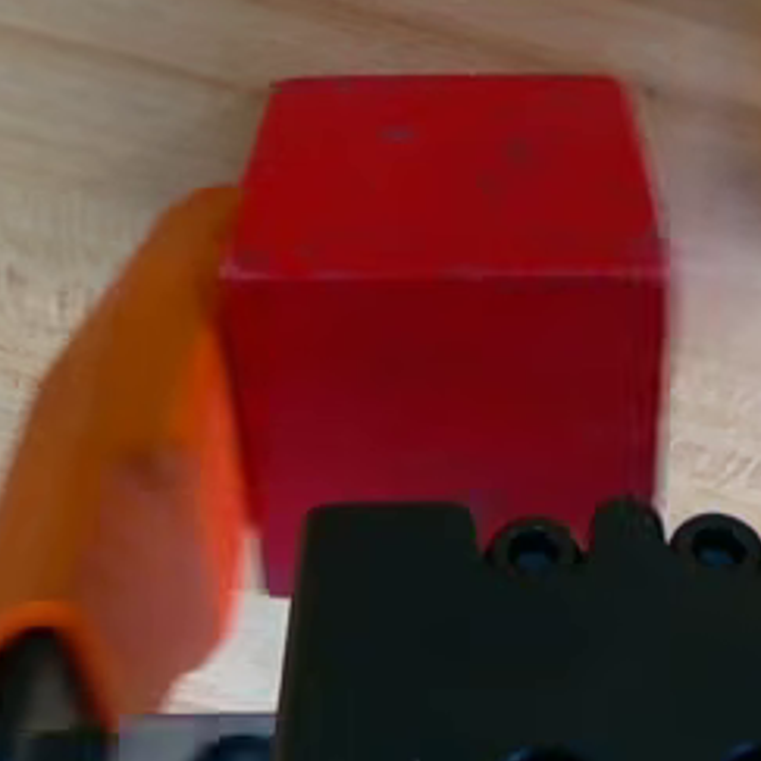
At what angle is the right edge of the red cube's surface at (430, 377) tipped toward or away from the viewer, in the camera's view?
3° toward

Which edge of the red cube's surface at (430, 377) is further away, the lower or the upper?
Lower

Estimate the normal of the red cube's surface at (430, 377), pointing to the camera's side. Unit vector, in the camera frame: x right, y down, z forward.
x=-0.08, y=0.61, z=-0.79

